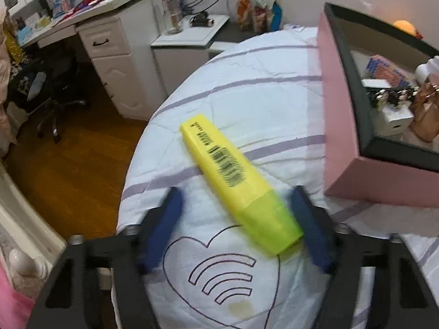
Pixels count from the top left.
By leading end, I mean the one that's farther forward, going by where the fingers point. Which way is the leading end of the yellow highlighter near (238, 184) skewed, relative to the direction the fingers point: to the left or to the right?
To the left.

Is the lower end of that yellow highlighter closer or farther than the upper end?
Closer.

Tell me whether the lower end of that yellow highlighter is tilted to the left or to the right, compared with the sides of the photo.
To the right.

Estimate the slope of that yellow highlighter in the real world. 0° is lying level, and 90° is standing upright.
0 degrees.

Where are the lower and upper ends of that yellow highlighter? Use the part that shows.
(292, 247) and (187, 119)

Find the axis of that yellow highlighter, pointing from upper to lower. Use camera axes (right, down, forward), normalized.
(0.55, 0.70, -0.45)

